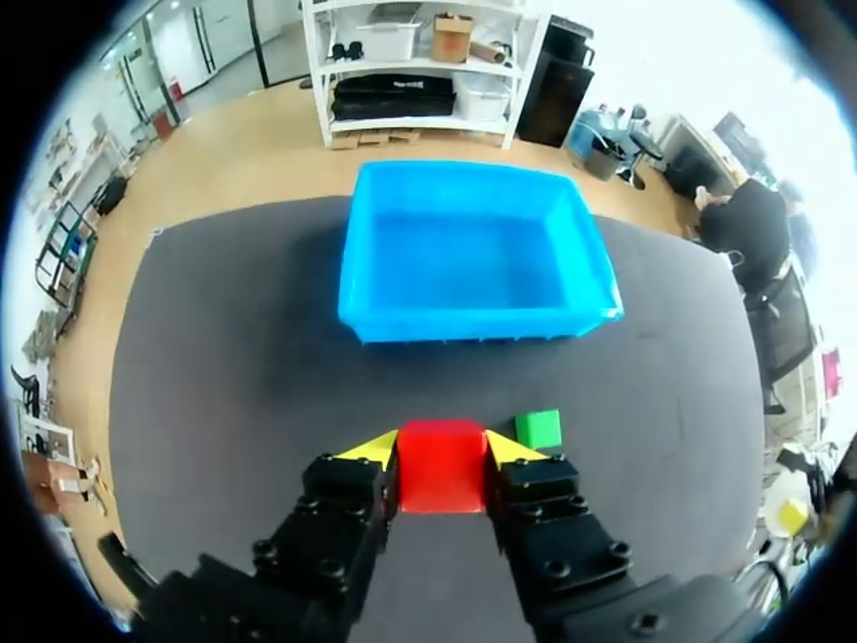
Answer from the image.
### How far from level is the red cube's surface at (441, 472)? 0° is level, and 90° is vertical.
13°

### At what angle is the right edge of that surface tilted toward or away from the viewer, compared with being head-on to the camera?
1° toward the viewer

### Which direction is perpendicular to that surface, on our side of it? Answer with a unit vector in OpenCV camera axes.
[-0.06, -0.18, -0.98]

